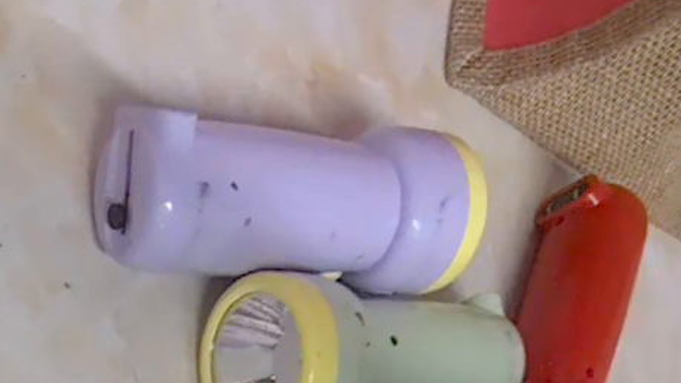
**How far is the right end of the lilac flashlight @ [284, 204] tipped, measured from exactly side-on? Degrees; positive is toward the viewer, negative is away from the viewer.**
-42

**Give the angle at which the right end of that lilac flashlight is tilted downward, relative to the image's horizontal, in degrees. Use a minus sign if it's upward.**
6

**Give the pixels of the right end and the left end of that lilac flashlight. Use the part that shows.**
[484, 224] and [93, 185]

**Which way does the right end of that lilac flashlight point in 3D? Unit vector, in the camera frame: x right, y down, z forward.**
[0.72, 0.10, 0.69]

